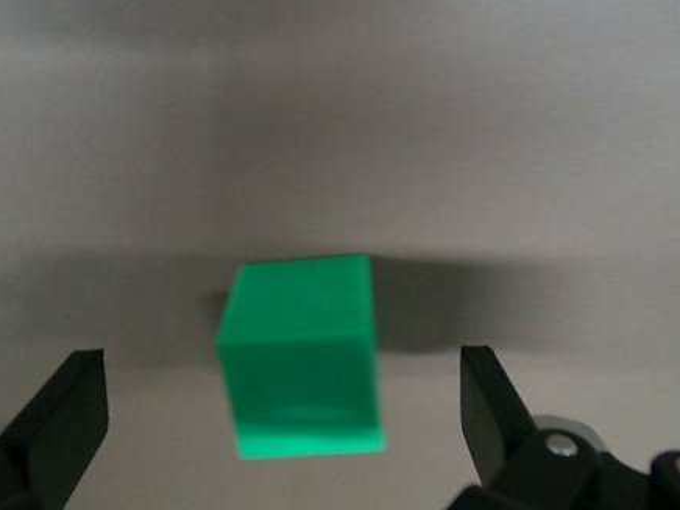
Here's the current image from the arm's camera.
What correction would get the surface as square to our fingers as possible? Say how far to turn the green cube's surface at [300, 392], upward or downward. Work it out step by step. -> Normal (right, down, forward): x=-0.05, y=0.44, z=-0.90
Fingers: x=-0.04, y=-0.30, z=0.95
Result: Turn it 9° up.
